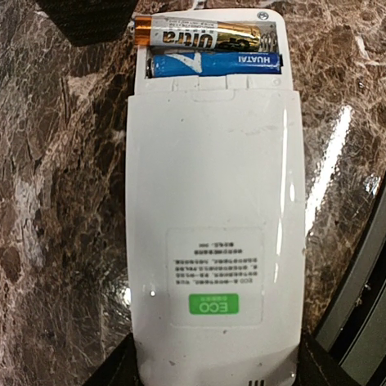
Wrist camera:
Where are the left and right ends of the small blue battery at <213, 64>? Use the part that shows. <147, 68> and <280, 64>
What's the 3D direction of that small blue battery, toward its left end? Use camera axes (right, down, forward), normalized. [-0.99, 0.02, 0.11]
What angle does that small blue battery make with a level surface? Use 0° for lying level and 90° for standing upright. 1 degree.
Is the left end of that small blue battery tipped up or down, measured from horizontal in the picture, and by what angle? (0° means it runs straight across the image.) Down by 2 degrees.
